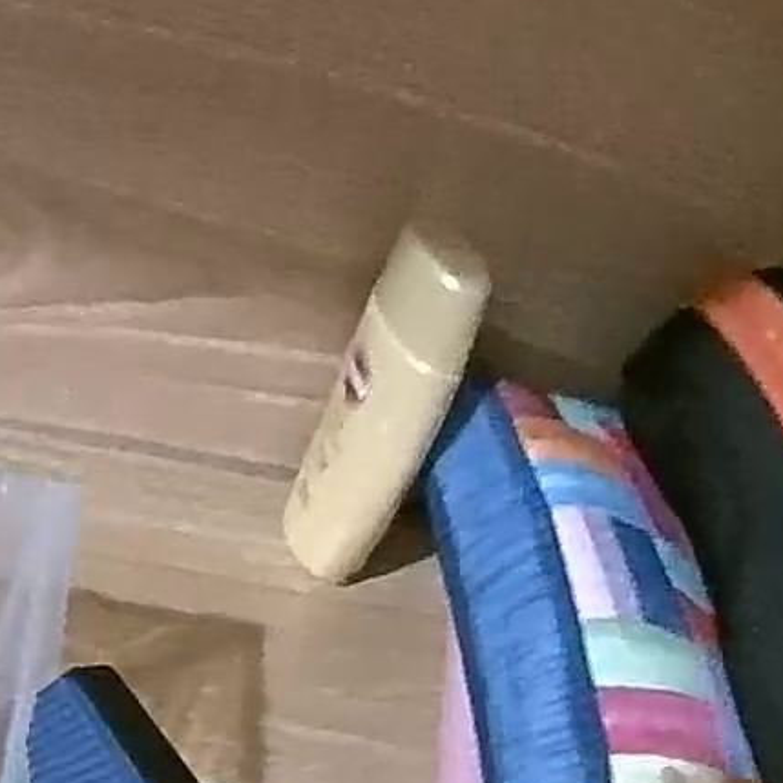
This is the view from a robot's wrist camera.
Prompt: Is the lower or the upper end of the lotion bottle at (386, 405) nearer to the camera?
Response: Upper

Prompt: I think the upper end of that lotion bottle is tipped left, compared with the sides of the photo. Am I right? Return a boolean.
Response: False

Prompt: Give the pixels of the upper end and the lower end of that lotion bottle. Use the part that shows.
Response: (454, 237) and (305, 569)

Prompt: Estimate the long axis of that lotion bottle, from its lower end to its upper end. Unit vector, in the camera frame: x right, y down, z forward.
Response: x=0.39, y=-0.79, z=-0.48

